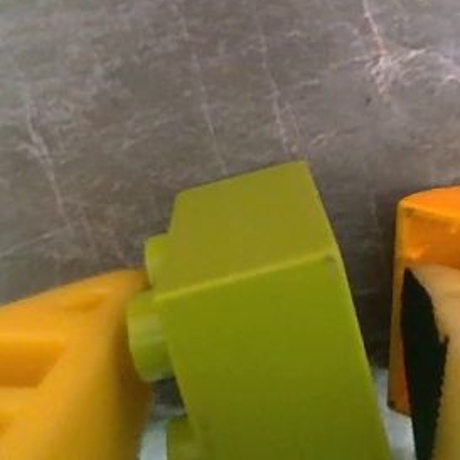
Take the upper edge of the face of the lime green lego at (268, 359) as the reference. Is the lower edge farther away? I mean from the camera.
Yes.
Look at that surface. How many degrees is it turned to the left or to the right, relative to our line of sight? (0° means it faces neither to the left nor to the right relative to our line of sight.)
To the right by 4°.
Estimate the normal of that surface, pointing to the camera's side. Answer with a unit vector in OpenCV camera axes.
[0.00, 0.35, -0.94]
